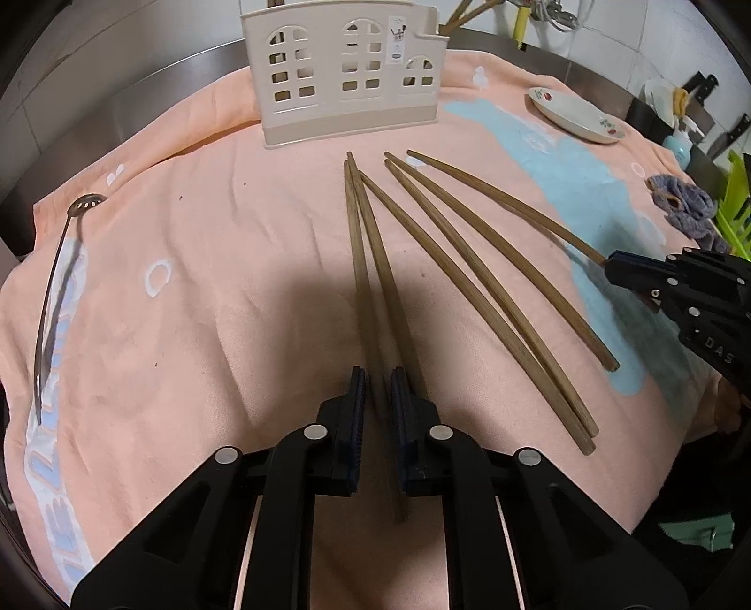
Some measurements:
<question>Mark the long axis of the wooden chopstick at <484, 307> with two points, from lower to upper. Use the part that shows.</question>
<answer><590, 453> and <359, 173></answer>
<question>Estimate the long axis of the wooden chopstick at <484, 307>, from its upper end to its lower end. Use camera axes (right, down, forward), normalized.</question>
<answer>(0.51, 0.74, -0.44)</answer>
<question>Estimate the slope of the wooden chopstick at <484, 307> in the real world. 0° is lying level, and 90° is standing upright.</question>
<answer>0 degrees</answer>
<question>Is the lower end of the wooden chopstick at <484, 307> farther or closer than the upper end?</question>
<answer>closer</answer>
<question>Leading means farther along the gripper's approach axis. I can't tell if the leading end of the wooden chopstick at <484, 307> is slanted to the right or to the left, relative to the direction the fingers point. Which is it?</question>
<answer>left</answer>
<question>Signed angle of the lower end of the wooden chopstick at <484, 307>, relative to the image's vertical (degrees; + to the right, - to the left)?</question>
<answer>40</answer>
